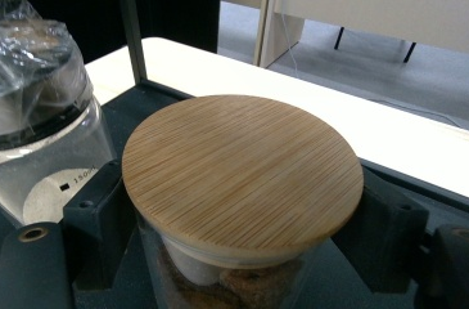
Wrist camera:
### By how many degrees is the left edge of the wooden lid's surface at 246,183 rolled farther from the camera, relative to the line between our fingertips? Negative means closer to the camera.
-4

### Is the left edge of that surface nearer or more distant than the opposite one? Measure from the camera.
nearer

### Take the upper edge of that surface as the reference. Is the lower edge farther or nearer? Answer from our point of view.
nearer

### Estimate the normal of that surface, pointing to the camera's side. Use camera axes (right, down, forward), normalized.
x=0.15, y=-0.70, z=-0.70

